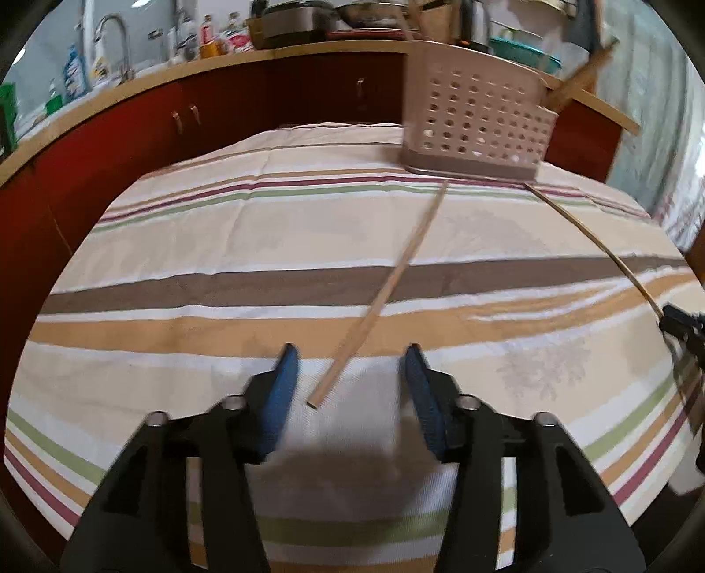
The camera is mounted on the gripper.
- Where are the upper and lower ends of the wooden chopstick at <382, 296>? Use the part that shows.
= <449, 182> and <311, 407>
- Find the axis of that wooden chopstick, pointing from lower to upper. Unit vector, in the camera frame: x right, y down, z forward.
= x=0.48, y=-0.65, z=0.59
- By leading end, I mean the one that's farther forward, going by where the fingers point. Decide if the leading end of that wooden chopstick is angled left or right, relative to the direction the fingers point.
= Right.
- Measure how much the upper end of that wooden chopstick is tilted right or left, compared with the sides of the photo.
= Right by 31°.
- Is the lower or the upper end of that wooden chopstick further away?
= Upper.
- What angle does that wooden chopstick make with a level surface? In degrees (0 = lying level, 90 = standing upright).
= 0°.
